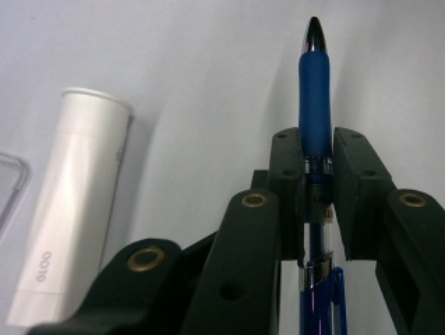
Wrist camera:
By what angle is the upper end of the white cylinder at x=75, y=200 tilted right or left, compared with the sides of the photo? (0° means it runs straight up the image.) right by 12°
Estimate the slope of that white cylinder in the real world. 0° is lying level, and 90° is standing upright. 3°
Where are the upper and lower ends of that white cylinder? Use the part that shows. x=98, y=92 and x=48, y=324
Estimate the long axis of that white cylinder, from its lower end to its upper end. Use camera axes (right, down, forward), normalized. [0.13, -0.98, 0.15]
